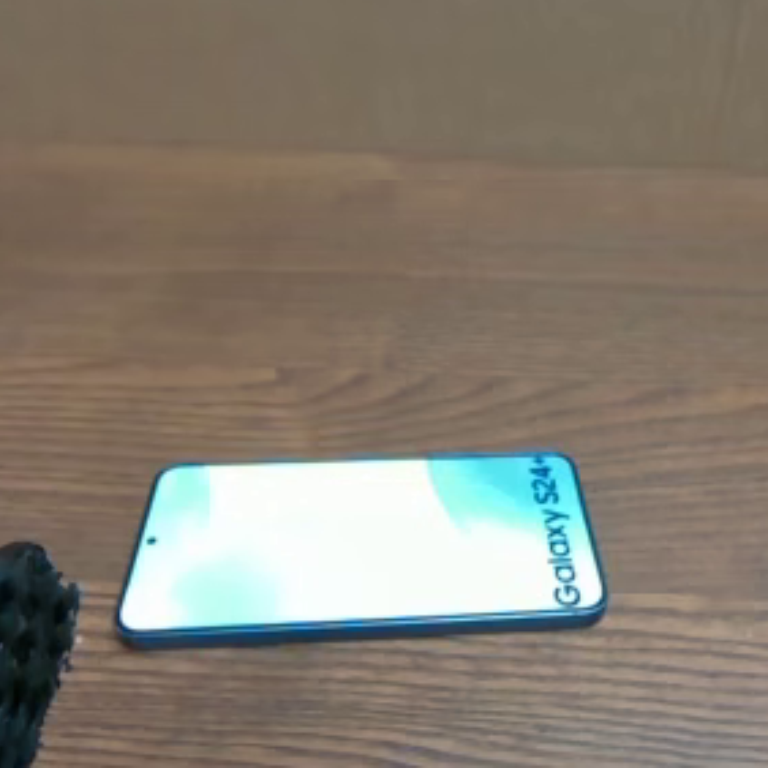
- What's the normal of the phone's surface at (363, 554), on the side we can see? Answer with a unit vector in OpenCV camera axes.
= x=-0.02, y=-0.79, z=-0.62
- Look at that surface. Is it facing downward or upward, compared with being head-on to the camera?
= up
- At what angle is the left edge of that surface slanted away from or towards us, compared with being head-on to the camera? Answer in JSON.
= {"direction": "away", "degrees": 3}
